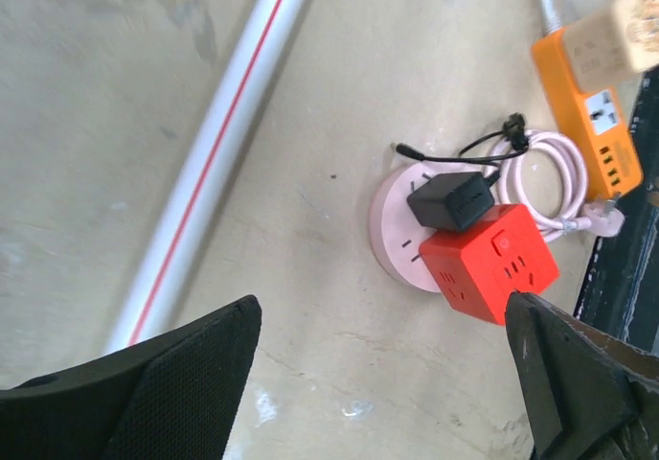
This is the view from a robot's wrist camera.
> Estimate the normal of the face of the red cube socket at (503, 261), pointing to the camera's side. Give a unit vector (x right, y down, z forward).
[0.21, -0.02, -0.98]
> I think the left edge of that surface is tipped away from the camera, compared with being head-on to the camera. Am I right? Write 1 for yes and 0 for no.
0
